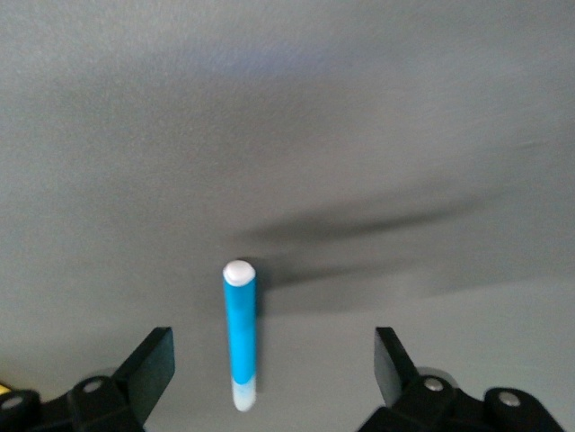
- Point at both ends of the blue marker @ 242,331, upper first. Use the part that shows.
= 239,260 and 245,410
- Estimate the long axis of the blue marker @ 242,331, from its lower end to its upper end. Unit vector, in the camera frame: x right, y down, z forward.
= [0.06, -0.81, -0.59]
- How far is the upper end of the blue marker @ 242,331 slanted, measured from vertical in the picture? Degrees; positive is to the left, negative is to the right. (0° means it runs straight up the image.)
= 2
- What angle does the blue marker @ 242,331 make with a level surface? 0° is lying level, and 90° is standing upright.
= 0°
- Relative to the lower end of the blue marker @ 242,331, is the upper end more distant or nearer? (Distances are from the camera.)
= nearer
